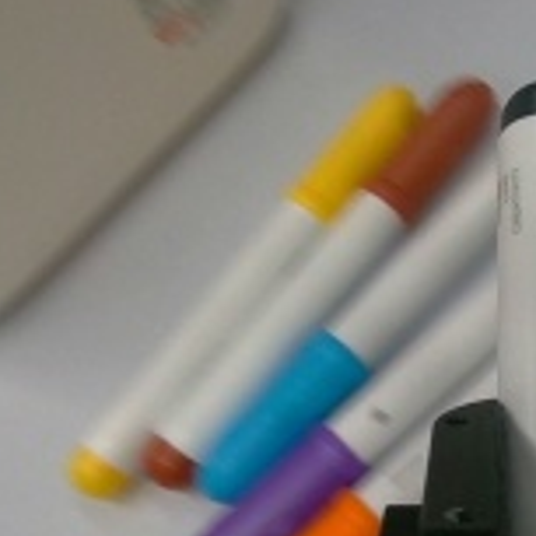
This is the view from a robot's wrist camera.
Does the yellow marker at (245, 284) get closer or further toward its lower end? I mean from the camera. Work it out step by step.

Ends: lower (73, 486); upper (411, 92)
Axis, upper to lower (right, down, forward): x=-0.63, y=0.75, z=-0.19
Result: Closer

